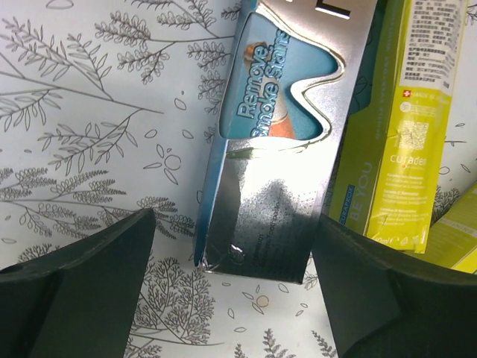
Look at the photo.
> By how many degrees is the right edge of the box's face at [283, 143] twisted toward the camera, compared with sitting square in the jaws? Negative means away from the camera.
-7
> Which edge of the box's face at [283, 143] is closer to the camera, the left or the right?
Left.
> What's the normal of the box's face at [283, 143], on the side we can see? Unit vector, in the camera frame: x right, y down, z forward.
[0.14, 0.13, -0.98]
